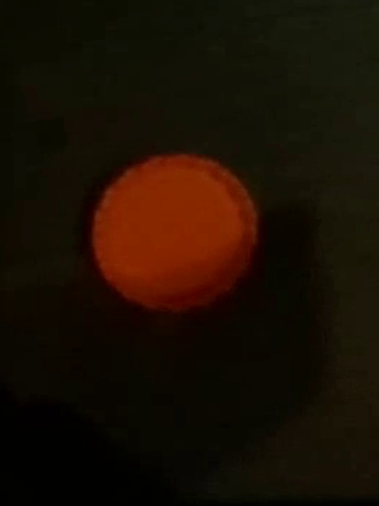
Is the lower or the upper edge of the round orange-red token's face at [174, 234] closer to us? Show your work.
Normal (right, down, forward): (0.12, 0.33, -0.94)
Result: upper
